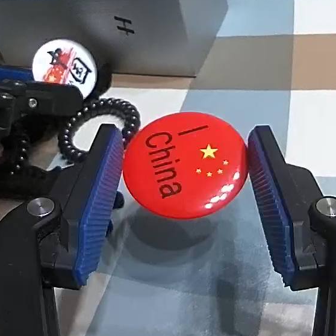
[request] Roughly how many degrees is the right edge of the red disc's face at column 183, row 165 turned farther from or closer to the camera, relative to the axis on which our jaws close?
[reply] 4 degrees closer to the camera
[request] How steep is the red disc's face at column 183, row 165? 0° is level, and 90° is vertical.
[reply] 10 degrees
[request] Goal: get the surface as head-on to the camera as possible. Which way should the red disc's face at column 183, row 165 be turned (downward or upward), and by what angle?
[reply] Turn it 32 degrees downward
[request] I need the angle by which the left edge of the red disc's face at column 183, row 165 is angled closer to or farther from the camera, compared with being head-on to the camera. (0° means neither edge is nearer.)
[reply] 4 degrees farther from the camera
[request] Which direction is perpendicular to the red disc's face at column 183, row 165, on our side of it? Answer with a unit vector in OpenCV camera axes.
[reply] x=-0.10, y=-0.53, z=-0.84
